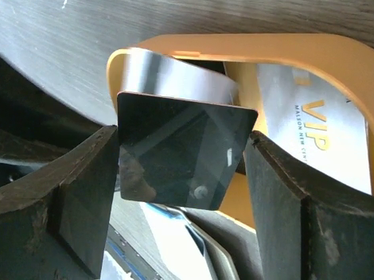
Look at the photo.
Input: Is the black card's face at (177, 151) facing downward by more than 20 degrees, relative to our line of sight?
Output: Yes.
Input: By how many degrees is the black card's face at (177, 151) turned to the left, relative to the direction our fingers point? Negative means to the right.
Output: 6
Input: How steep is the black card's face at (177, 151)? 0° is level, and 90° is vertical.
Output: 41 degrees.
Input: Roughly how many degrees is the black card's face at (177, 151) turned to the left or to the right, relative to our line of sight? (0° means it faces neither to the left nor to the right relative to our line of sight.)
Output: 9 degrees left.
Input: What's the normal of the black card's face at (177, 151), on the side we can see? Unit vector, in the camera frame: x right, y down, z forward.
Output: x=-0.09, y=0.64, z=-0.76
